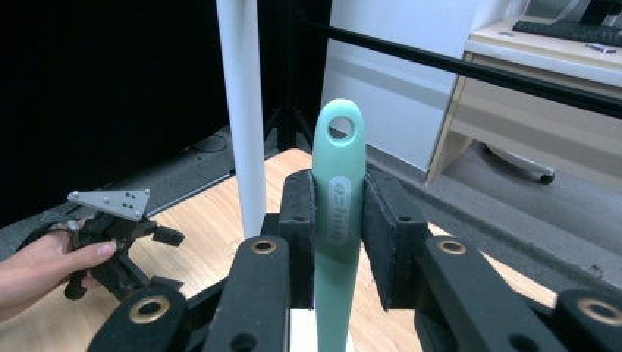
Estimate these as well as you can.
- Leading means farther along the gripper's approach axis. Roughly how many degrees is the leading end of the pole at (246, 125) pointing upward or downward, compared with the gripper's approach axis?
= downward by 67 deg
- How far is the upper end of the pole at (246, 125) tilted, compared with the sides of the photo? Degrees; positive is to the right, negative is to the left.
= -5
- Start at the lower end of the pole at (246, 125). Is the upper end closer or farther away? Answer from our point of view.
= closer
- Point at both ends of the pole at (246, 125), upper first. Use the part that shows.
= (235, 0) and (256, 236)
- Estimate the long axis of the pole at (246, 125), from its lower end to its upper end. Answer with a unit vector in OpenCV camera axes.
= (0.06, -0.75, -0.66)
